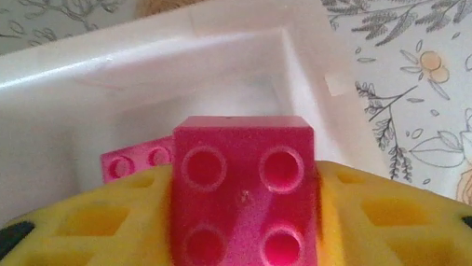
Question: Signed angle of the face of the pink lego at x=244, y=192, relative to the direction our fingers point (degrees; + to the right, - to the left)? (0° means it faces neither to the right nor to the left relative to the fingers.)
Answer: -3

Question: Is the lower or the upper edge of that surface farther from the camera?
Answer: the lower edge

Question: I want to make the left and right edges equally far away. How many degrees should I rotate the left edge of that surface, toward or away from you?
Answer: turn it 2° toward me

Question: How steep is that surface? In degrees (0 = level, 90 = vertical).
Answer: 12°

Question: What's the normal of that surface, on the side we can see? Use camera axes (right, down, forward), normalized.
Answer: [-0.06, 0.14, -0.99]

